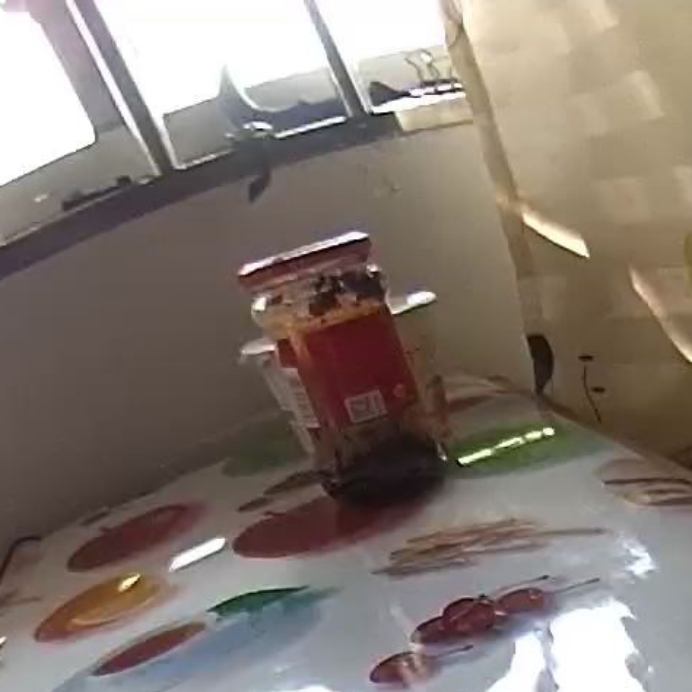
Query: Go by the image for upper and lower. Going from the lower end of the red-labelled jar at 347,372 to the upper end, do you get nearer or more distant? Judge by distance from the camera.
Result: nearer
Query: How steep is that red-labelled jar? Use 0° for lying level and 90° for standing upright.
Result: 88°
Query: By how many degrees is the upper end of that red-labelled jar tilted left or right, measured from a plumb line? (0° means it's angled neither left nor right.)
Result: 2° left
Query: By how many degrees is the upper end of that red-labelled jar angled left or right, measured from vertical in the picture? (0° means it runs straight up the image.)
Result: 22° left
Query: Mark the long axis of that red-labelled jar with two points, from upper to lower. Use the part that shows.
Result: 294,249 and 397,498
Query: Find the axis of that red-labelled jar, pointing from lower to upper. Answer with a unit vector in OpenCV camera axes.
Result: (-0.34, -0.93, -0.13)
